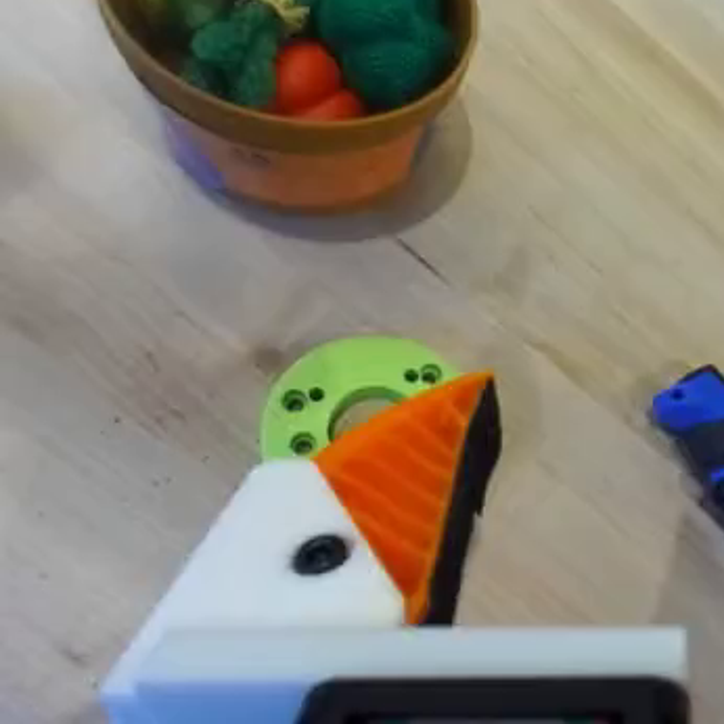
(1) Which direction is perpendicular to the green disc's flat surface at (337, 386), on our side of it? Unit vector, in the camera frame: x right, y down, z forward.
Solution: (0.03, -0.35, -0.94)
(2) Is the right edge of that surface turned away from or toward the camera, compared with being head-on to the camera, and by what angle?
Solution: 0°
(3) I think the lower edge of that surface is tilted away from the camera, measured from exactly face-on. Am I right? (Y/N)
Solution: N
